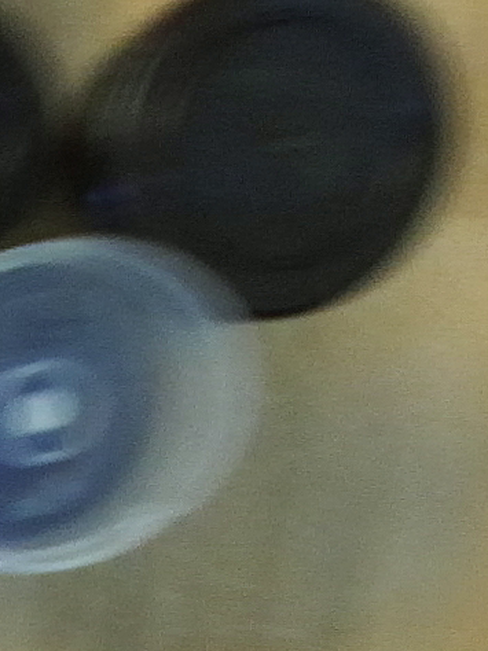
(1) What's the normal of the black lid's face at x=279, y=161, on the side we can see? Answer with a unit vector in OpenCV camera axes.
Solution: (0.41, -0.02, -0.91)
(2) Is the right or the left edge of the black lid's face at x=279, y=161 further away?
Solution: right
